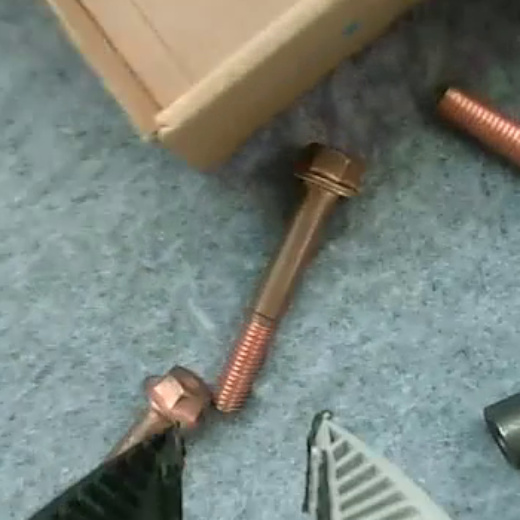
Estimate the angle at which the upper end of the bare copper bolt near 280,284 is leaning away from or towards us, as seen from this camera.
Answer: 10 degrees towards
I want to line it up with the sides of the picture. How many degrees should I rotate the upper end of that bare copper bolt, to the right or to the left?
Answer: turn it 24 degrees left
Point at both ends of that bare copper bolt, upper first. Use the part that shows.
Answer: 339,150 and 223,412
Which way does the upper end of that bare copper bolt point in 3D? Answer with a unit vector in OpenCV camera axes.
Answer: [0.39, -0.91, -0.14]
